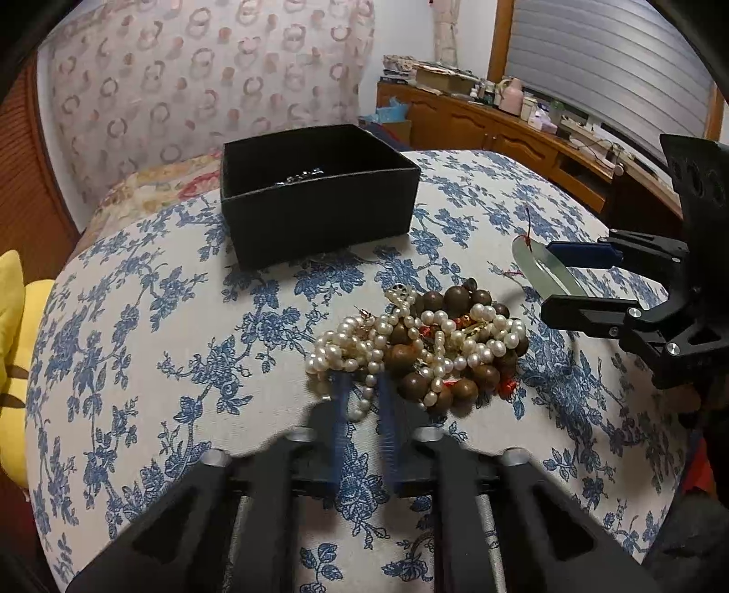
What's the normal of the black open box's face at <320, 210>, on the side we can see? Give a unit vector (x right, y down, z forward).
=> (0.39, 0.72, -0.57)
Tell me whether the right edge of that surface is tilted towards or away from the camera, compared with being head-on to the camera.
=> Away.
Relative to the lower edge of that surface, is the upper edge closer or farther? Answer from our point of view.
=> Closer.
